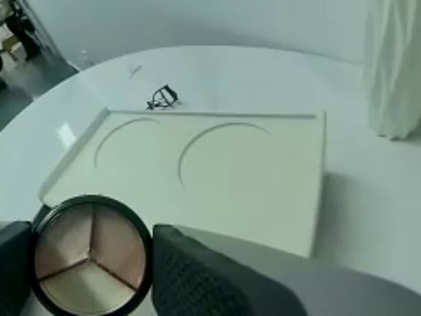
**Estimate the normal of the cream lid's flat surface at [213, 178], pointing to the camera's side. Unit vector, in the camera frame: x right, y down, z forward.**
(-0.25, -0.61, -0.75)

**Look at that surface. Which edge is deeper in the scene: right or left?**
The left edge

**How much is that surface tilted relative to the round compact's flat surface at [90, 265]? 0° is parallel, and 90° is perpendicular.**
46°

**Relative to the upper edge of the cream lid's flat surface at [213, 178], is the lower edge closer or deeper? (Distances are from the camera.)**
Closer

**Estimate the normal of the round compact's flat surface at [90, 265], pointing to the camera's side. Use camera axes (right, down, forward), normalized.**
(0.41, -0.23, -0.88)

